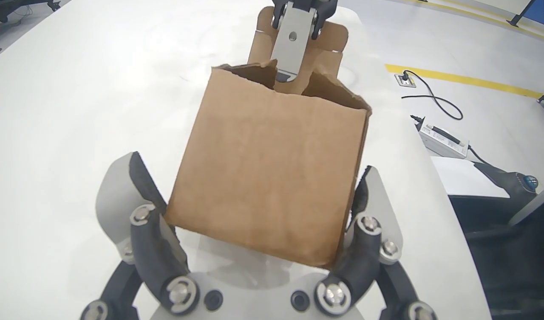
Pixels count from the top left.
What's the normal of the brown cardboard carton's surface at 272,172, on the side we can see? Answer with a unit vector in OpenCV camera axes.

(0.04, -0.15, -0.99)

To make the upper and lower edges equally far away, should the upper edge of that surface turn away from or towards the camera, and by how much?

turn it towards the camera by 5°

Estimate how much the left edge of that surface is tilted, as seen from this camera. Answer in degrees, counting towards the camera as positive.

2

